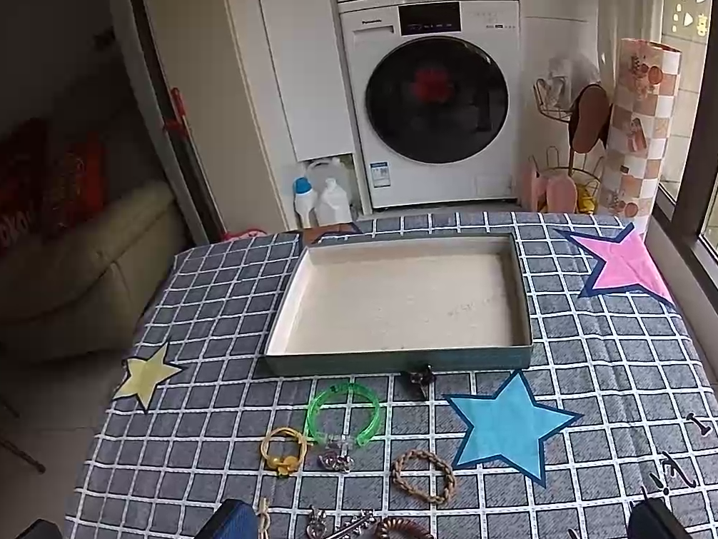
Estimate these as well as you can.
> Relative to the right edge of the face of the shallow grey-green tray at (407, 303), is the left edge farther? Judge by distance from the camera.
Yes.
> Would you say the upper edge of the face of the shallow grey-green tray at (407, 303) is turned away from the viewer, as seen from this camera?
Yes.
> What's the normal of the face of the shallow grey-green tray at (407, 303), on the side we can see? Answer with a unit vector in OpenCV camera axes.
x=-0.20, y=-0.79, z=-0.58
